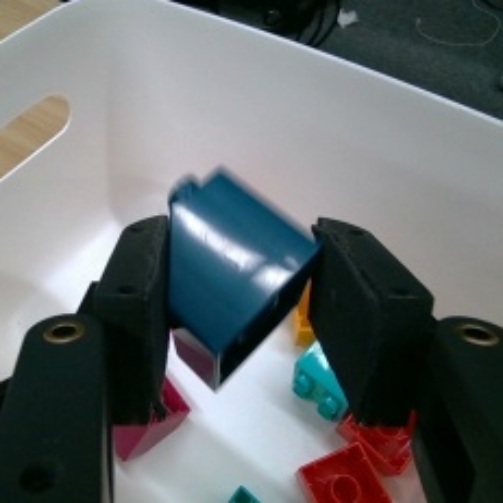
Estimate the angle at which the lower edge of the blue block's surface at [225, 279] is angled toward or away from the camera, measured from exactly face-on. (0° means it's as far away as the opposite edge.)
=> 19° toward.
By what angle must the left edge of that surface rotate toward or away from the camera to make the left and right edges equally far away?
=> Turn it 6° toward the camera.
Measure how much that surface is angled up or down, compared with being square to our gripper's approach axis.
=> 41° up.
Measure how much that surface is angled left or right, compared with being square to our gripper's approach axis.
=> 11° left.
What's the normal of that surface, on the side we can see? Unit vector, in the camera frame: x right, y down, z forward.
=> (-0.05, -0.37, -0.93)
